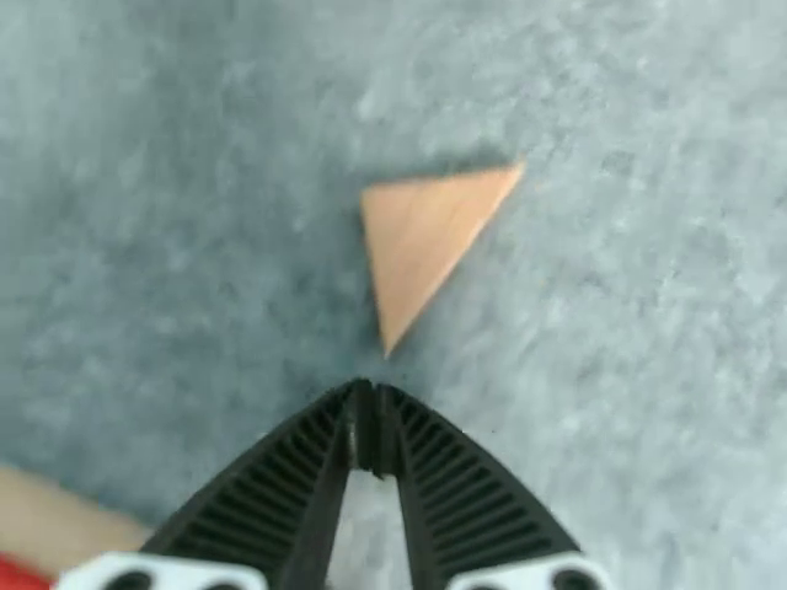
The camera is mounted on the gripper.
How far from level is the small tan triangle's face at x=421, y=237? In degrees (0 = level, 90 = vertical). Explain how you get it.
Normal (right, down, forward): (0.03, -0.04, -1.00)
Up: (0.02, -0.03, -1.00)
Result: 1°
